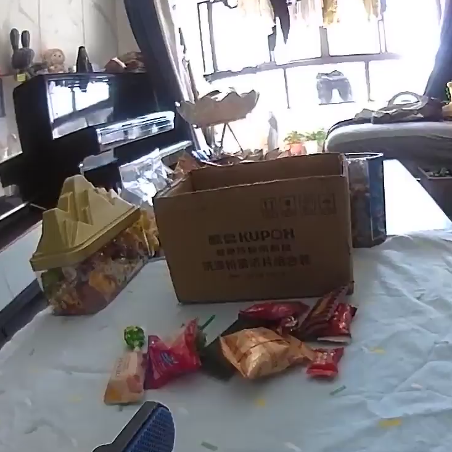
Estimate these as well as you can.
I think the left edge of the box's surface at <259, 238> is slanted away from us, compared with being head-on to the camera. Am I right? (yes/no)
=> yes
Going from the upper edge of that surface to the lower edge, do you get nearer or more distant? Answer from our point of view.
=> more distant
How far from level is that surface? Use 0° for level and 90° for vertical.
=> 87°
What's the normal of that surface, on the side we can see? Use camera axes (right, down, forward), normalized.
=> [-0.27, 0.38, -0.89]
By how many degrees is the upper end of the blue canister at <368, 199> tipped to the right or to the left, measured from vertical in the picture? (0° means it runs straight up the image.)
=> left by 3°
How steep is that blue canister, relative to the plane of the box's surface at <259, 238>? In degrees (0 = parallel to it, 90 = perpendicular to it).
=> 6°
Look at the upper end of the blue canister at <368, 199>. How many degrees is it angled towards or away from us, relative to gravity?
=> away by 4°
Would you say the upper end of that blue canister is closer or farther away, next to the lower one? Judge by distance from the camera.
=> closer
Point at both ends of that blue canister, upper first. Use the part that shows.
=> <365, 152> and <370, 247>
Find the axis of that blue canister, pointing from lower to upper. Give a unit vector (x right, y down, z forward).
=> [-0.16, -0.96, -0.23]
